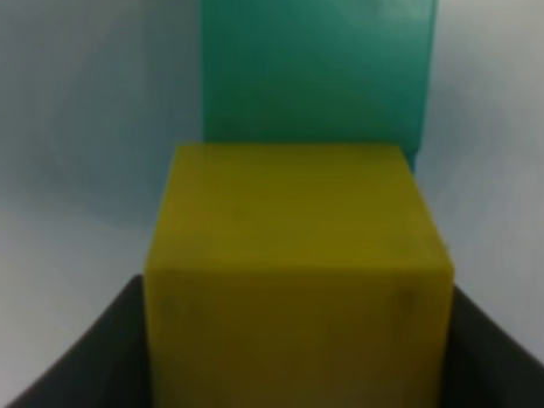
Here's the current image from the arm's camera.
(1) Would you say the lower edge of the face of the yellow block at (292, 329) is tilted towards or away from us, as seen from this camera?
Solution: away from us
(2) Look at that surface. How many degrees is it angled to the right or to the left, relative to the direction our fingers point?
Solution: 3 degrees to the right
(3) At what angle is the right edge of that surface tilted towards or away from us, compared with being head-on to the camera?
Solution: 6 degrees away from us
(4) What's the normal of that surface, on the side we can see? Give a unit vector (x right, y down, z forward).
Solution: (0.06, 0.42, -0.91)
